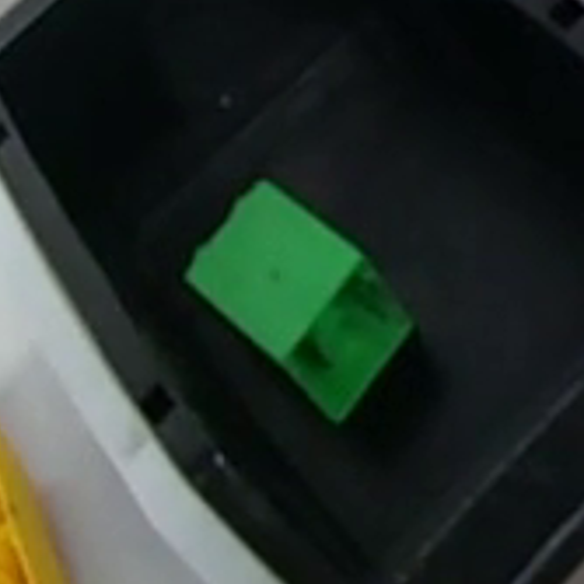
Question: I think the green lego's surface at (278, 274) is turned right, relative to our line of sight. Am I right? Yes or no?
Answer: no

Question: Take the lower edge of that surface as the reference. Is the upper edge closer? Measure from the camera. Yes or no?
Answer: no

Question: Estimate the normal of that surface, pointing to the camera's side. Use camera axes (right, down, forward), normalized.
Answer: [-0.42, -0.48, -0.77]

